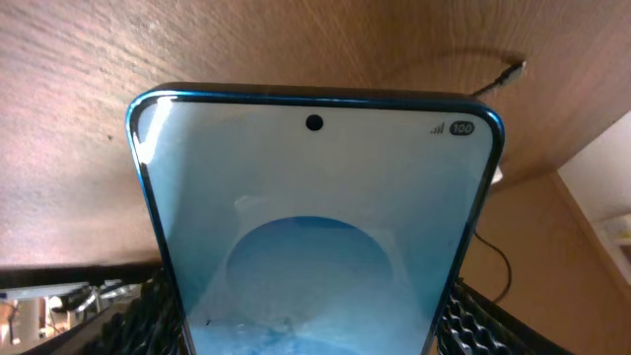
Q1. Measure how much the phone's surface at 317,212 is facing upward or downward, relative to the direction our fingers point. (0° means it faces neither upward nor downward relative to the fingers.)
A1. 2° down

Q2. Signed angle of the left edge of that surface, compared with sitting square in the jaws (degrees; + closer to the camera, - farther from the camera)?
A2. -2

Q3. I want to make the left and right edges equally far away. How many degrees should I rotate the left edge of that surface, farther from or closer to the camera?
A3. turn it 2° closer to the camera

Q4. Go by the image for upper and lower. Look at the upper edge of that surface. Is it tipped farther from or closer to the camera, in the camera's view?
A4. closer

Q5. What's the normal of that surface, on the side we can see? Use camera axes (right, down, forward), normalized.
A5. (-0.03, 0.47, -0.88)

